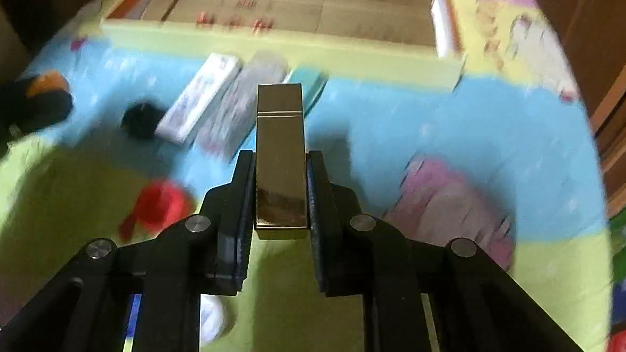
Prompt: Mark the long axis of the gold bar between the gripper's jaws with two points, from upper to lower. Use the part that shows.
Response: <279, 84> and <282, 238>

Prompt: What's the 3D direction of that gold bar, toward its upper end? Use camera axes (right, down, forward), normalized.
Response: (-0.06, -0.94, 0.33)

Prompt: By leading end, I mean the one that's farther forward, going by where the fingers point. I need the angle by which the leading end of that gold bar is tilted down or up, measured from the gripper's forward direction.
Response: 38 degrees up

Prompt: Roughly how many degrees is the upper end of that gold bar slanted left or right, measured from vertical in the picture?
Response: 1 degree left

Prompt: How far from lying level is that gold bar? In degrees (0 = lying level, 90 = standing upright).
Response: 8 degrees

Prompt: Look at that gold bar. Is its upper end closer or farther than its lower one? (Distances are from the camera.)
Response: farther

